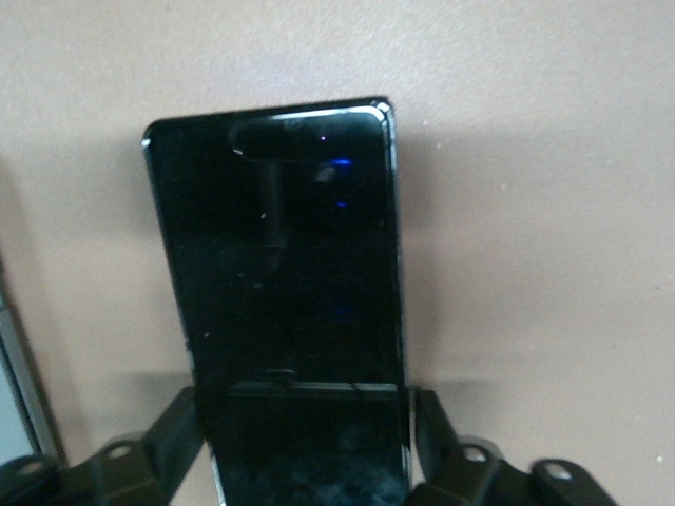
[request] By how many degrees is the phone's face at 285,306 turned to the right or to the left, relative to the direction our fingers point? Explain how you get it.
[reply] Normal (right, down, forward): [-0.04, 0.28, -0.96]
Fingers: [0.00, -0.11, 0.99]
Result: left by 3°
